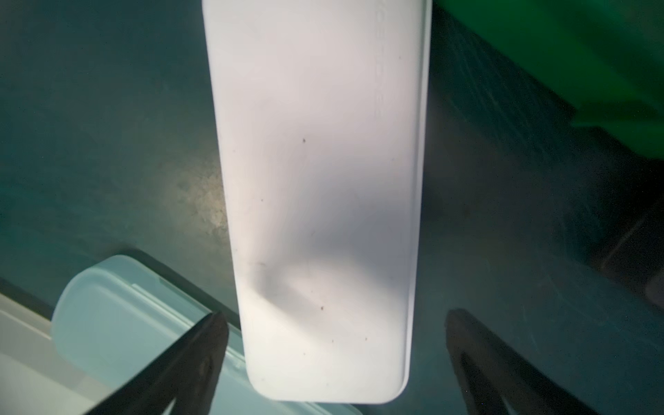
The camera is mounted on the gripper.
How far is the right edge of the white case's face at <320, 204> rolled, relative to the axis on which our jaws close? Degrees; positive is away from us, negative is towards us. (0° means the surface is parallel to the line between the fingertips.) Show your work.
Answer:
Normal (right, down, forward): x=-0.06, y=0.28, z=-0.96
Line between the fingertips: x=1.00, y=0.01, z=0.00
Result: -3
